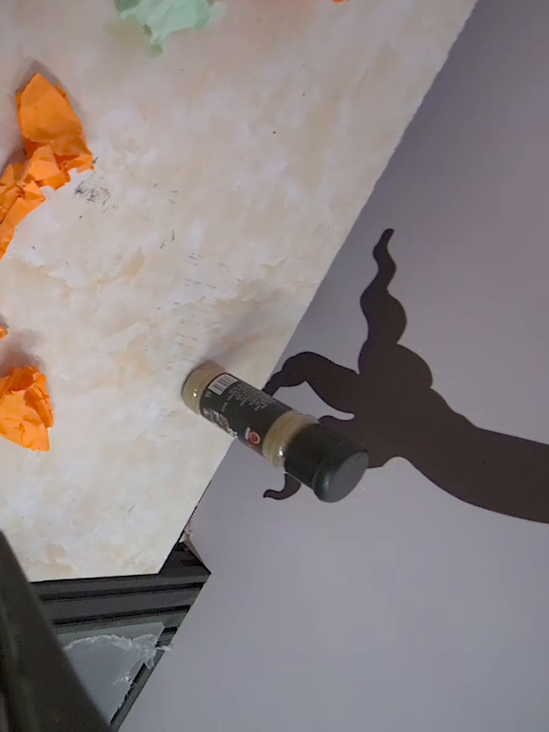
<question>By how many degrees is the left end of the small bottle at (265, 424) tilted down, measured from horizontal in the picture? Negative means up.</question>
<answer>-33</answer>
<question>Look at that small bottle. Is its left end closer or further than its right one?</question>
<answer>Further</answer>
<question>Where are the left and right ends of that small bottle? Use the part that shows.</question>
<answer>(189, 375) and (357, 484)</answer>
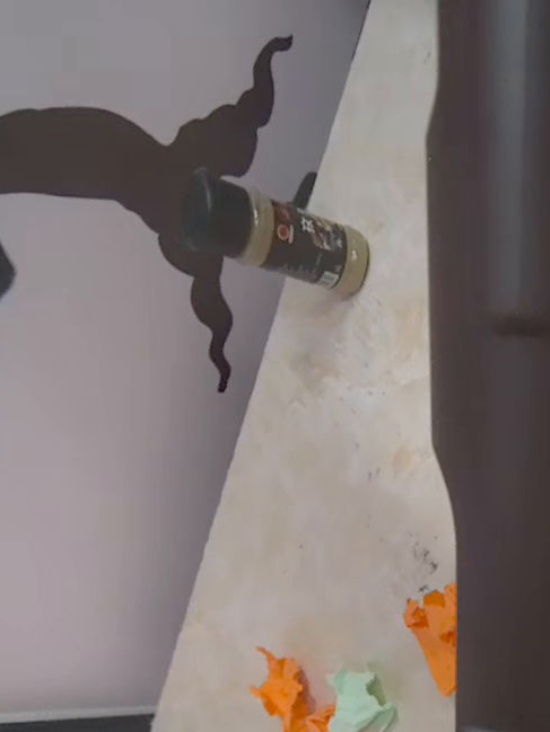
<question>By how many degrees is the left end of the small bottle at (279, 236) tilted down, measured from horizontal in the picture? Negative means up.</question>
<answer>-20</answer>
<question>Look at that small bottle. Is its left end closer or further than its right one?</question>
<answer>Closer</answer>
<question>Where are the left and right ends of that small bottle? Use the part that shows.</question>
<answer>(182, 202) and (368, 268)</answer>
